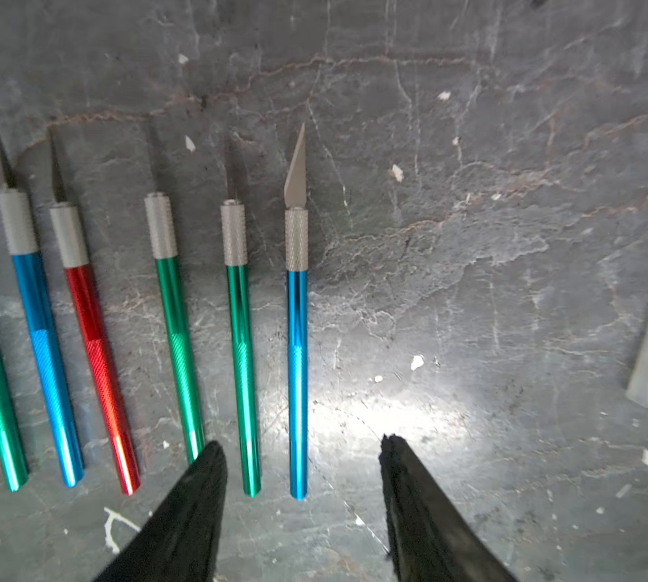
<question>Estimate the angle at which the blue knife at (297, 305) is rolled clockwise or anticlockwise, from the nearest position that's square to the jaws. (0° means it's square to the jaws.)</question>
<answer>0 deg</answer>
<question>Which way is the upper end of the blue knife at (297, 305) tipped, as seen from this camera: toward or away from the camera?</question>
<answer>toward</answer>
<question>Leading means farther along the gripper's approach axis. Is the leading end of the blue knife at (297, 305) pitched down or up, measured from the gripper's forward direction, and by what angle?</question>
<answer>75 deg up</answer>
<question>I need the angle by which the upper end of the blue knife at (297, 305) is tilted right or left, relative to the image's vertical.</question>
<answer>1 deg left</answer>
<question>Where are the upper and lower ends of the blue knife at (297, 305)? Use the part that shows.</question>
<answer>(295, 124) and (299, 500)</answer>
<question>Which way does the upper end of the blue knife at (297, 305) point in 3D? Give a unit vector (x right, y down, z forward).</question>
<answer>x=0.01, y=-0.97, z=-0.25</answer>
